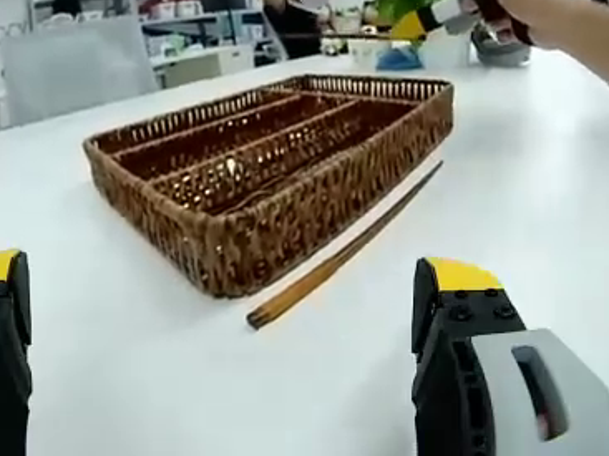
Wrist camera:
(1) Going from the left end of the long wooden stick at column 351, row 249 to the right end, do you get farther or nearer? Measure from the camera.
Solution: Farther.
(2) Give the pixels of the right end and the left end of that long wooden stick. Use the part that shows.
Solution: column 442, row 162 and column 249, row 324
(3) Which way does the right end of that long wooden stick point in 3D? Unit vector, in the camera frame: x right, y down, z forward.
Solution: [0.67, -0.43, 0.61]
